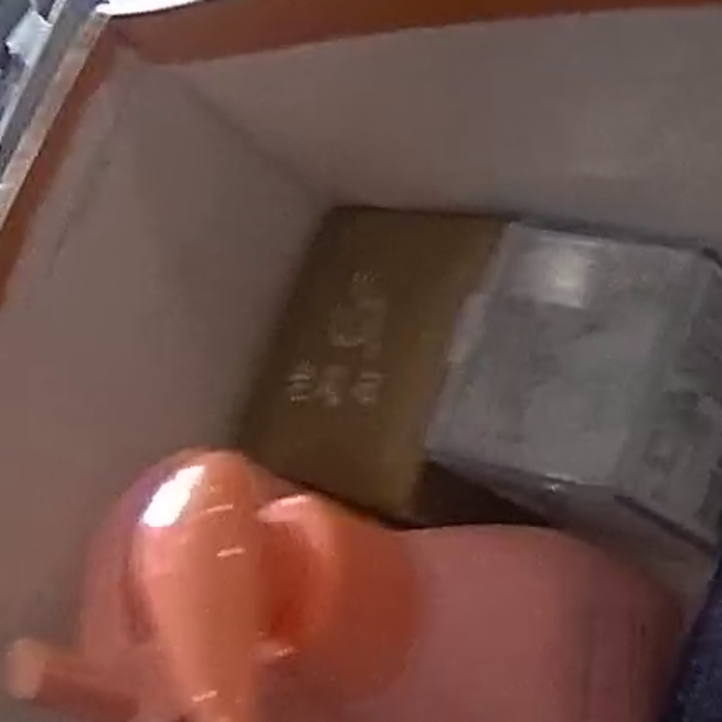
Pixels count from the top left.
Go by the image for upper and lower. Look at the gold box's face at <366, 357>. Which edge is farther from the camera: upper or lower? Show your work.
Normal (right, down, forward): (-0.69, -0.36, -0.63)
Result: the upper edge
